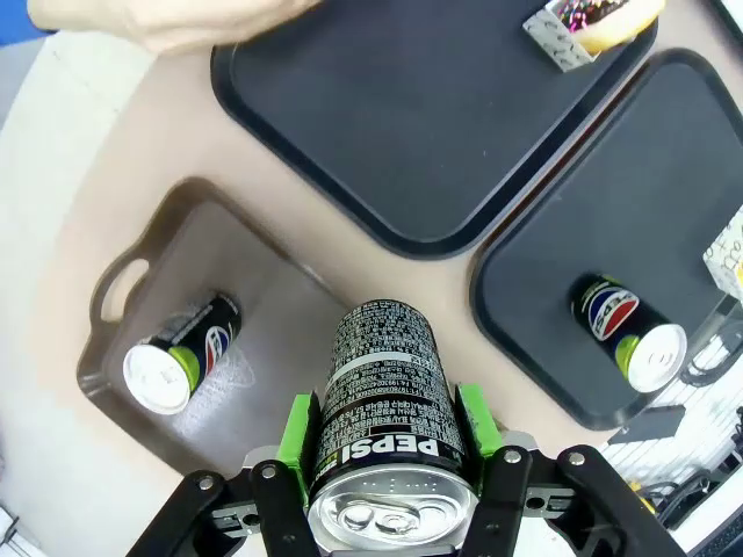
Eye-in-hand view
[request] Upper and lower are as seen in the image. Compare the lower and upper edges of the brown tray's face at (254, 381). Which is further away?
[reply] The lower edge.
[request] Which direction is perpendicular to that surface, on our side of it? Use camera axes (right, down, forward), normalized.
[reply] [-0.03, 0.32, -0.95]
